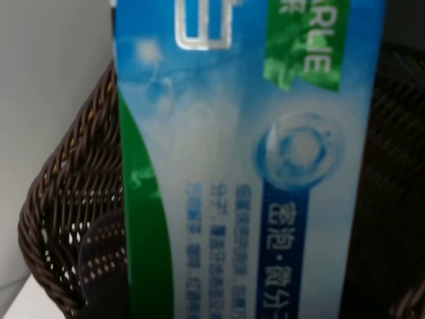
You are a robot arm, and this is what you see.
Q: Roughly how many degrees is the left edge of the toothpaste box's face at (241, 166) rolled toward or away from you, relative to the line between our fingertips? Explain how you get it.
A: Normal (right, down, forward): [-0.03, 0.27, -0.96]
Line between the fingertips: [1.00, -0.01, -0.01]
Result: away by 1°
